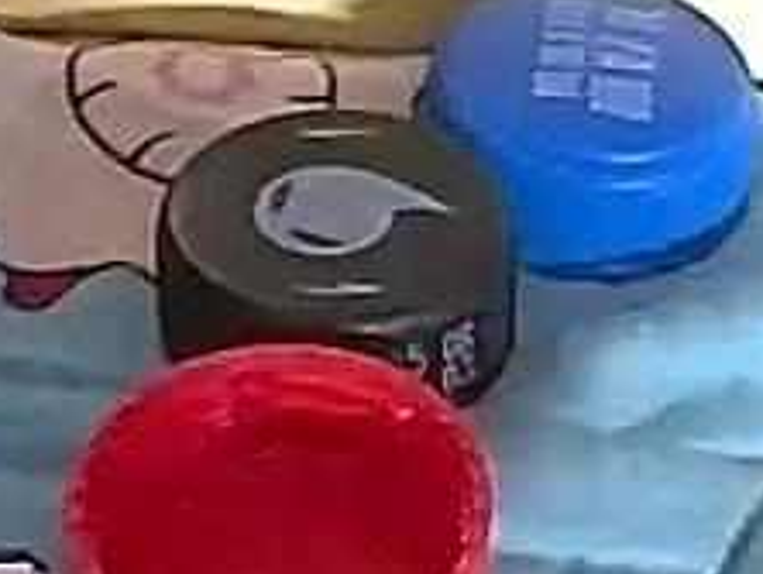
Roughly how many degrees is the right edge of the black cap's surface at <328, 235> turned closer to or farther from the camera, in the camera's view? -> 1 deg closer.
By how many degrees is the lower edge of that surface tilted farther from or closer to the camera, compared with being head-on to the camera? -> 50 deg closer.
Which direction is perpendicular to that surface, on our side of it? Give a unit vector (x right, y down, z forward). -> x=0.01, y=-0.75, z=-0.67
